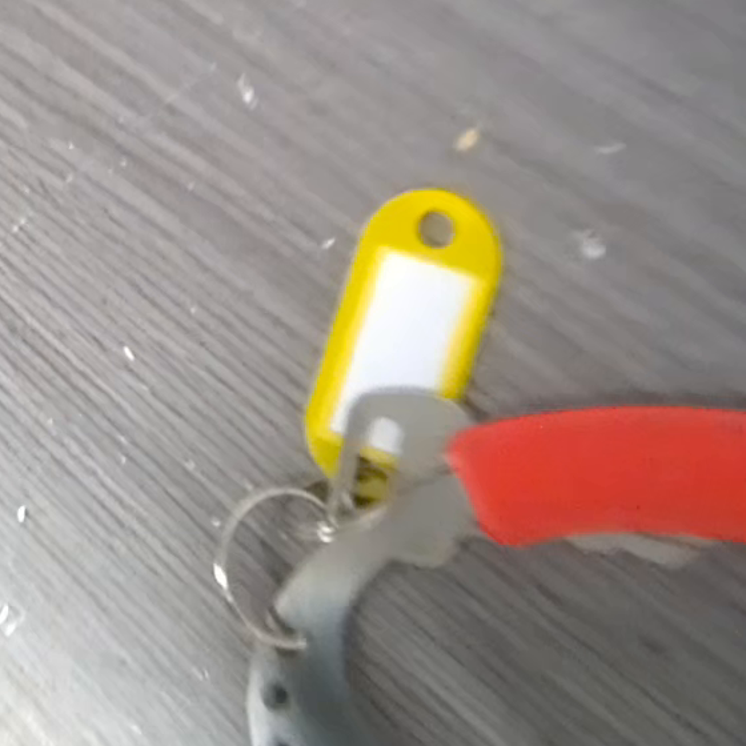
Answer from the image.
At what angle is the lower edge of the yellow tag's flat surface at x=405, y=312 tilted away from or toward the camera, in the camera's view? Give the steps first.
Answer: Normal (right, down, forward): (0.02, -0.08, -1.00)
Result: toward by 8°
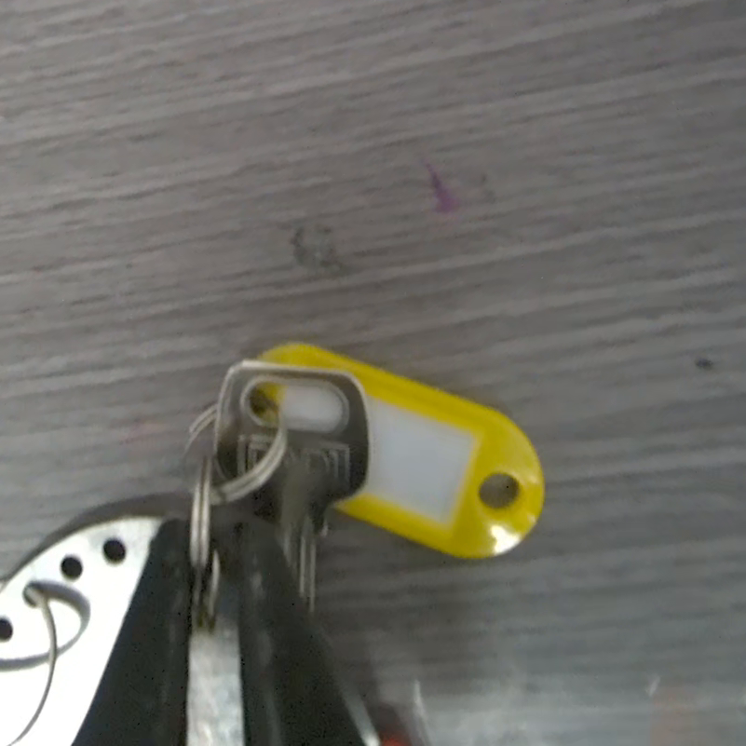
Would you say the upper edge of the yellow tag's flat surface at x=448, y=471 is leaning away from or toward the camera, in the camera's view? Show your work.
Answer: Normal (right, down, forward): (0.03, 0.24, -0.97)
Result: toward
